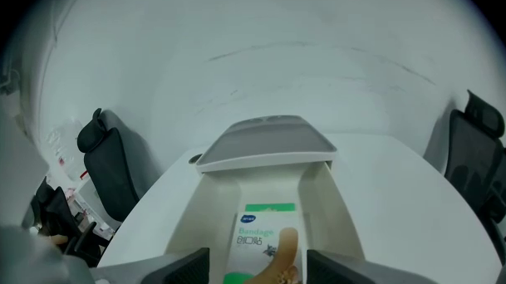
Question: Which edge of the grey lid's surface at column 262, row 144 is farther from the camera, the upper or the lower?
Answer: the upper edge

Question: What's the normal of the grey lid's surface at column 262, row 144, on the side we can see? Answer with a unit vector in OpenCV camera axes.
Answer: [-0.16, -0.92, -0.35]

